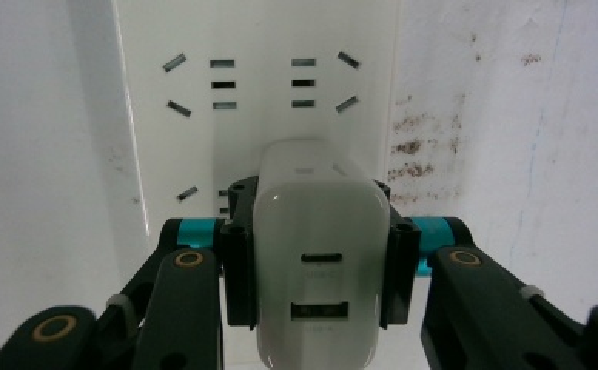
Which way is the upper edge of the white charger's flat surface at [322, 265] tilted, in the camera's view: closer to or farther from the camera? closer
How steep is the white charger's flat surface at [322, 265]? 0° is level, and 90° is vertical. 2°
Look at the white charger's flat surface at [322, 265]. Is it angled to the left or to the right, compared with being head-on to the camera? right
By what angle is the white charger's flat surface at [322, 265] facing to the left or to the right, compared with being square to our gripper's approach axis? right by 3°
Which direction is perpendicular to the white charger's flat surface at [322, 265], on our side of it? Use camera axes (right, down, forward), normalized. [0.13, 0.28, -0.95]
